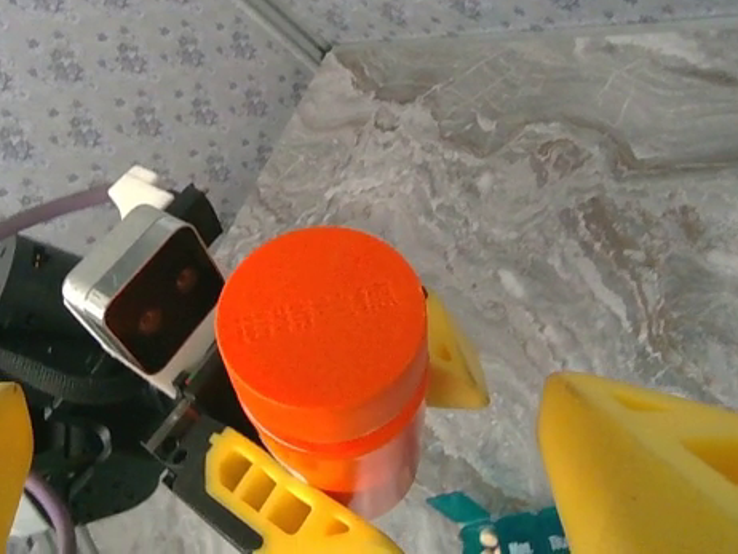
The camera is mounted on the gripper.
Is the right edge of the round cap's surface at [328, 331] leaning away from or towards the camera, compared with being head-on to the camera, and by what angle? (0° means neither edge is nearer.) Towards by 5 degrees
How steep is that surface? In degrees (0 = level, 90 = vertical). 36 degrees
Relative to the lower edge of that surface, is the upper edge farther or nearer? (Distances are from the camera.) Farther
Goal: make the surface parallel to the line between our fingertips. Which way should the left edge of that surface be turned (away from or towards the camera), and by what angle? Turn it towards the camera by 7 degrees
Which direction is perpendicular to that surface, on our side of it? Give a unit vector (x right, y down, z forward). [-0.02, -0.55, -0.83]
